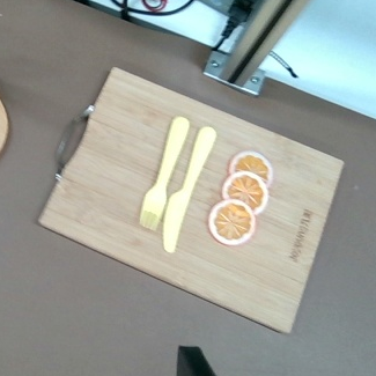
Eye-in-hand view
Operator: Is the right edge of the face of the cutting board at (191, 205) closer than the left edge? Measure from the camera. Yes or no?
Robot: no
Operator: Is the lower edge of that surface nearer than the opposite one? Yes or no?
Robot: yes
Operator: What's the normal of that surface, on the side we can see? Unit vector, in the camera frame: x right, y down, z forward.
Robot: [0.25, -0.27, -0.93]
